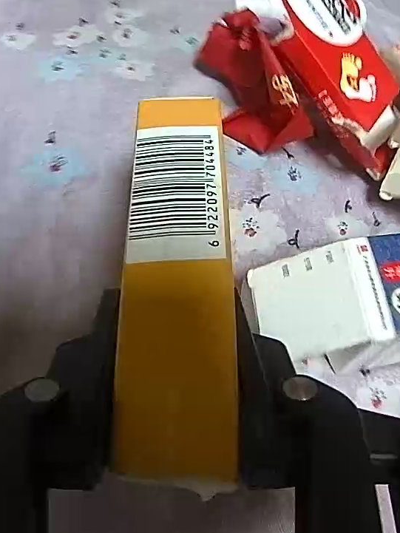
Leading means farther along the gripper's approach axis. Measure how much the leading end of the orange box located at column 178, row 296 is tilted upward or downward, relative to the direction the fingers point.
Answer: Up by 36°
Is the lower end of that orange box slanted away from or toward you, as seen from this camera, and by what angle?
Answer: Toward by 30°
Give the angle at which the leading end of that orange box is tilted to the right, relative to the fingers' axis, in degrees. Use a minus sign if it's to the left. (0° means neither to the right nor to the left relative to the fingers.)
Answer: 2
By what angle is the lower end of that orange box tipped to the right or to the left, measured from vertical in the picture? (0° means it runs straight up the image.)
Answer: Left by 1°
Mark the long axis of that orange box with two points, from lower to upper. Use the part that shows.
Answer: column 173, row 492 and column 182, row 98
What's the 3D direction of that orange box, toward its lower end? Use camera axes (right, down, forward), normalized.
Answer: [0.01, 0.88, -0.47]
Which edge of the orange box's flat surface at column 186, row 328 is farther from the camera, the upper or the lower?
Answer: Upper
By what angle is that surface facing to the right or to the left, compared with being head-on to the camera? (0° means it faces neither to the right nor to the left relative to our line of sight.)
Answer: Left by 6°
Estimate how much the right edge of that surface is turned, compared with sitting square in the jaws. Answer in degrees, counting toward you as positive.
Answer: 8
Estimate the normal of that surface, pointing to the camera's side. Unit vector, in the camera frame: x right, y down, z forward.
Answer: [-0.07, -0.47, -0.88]
